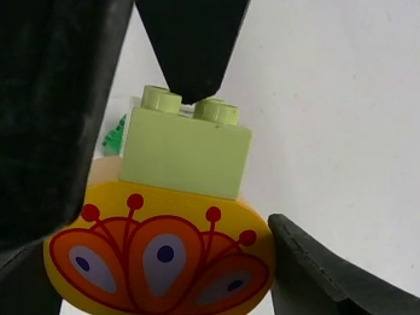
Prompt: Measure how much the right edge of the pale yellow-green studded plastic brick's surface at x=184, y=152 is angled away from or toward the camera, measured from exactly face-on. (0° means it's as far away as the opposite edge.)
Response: Away from the camera by 8°

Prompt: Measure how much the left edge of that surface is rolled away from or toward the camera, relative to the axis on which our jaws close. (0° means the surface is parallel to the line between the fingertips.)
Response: Toward the camera by 8°

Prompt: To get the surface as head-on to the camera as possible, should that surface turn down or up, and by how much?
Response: Turn it up by 10°

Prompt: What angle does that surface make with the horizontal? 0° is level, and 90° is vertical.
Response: 26°

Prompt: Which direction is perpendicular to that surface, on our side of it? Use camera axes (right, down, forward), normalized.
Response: [0.18, 0.18, -0.97]

